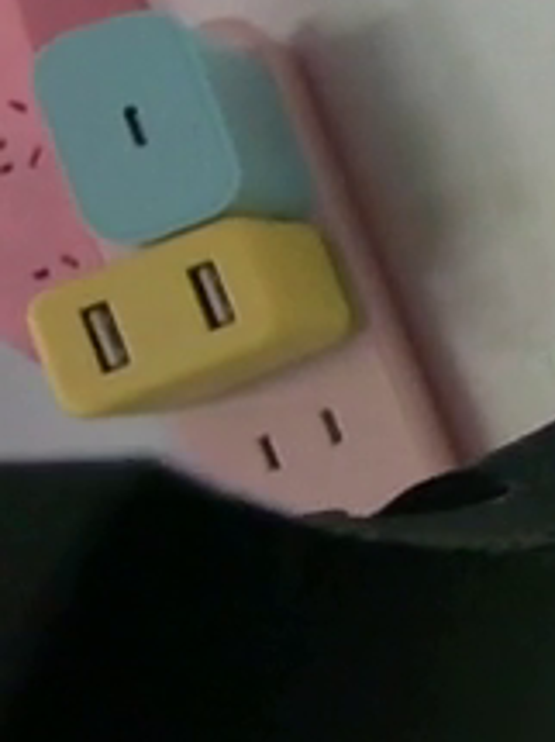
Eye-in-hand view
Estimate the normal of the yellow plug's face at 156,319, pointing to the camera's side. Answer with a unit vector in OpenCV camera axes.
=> [-0.39, 0.28, -0.88]
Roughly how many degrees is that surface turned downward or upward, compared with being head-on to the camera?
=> 16° down.
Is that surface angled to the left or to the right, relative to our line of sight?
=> Left.
